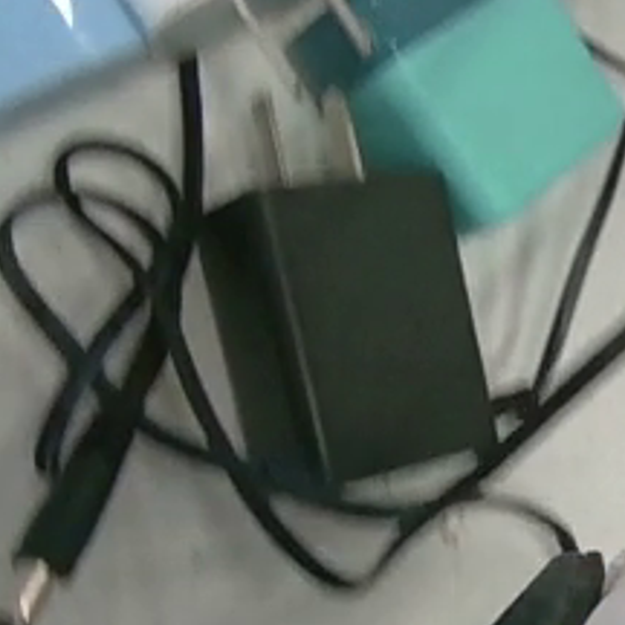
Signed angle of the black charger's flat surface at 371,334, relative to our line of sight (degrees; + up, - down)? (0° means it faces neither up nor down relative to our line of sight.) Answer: 7
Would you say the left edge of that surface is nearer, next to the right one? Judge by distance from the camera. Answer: Yes
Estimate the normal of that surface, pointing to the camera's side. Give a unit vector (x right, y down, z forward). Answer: [0.39, -0.12, -0.91]
